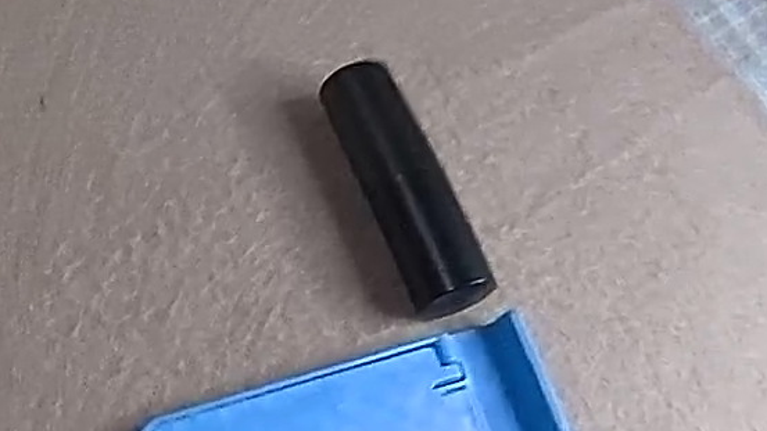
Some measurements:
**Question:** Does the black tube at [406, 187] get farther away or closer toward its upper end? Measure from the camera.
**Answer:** Farther away.

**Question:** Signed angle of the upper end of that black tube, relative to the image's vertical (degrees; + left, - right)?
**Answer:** 24

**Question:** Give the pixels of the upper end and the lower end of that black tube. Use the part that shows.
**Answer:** [348, 64] and [458, 312]

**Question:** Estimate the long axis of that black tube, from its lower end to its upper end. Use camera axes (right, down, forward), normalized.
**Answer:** [-0.35, -0.87, 0.35]

